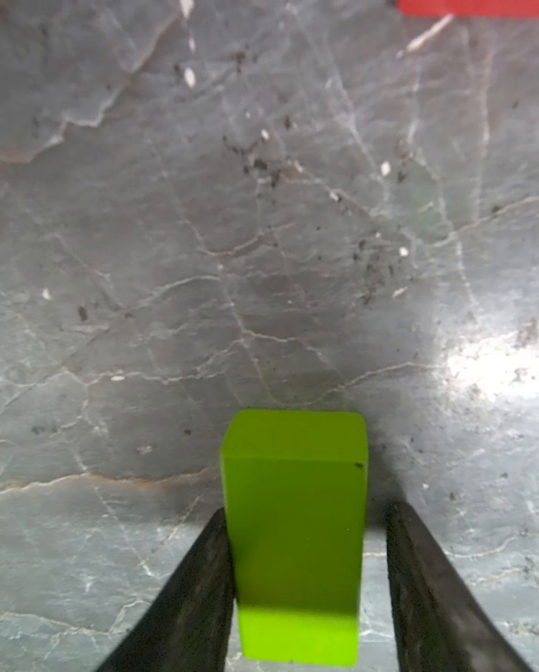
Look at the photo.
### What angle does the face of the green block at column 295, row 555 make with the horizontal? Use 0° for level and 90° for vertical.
4°

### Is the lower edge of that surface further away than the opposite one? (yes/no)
yes

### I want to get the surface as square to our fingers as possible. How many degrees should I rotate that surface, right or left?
turn it 2° right

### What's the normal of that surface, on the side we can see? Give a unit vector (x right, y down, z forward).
[-0.12, 0.36, -0.93]

